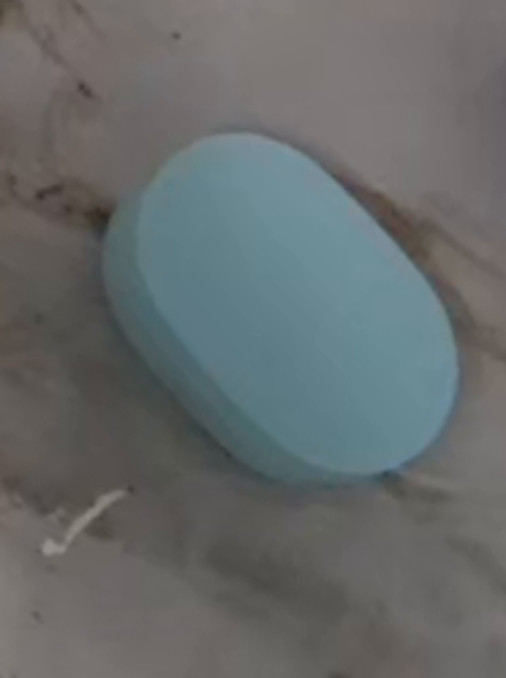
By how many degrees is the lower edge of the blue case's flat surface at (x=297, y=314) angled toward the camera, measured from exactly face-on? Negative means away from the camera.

12

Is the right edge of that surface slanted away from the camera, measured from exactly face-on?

Yep

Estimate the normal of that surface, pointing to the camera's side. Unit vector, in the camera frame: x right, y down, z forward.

x=0.40, y=-0.18, z=-0.90

